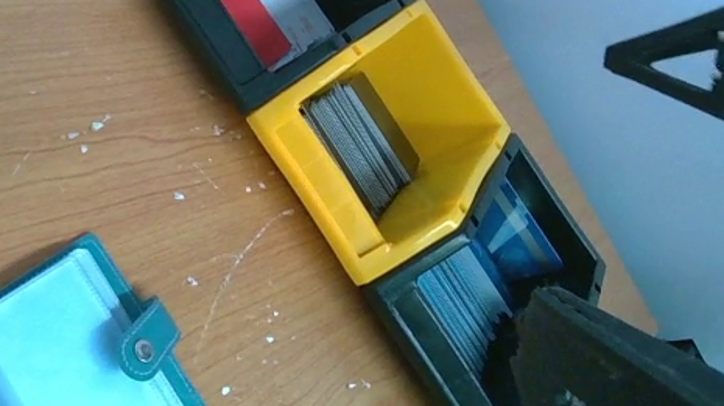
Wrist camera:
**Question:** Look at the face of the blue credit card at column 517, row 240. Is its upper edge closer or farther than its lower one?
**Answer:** closer

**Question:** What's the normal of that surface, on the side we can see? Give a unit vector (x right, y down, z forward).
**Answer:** (0.06, 0.32, -0.95)

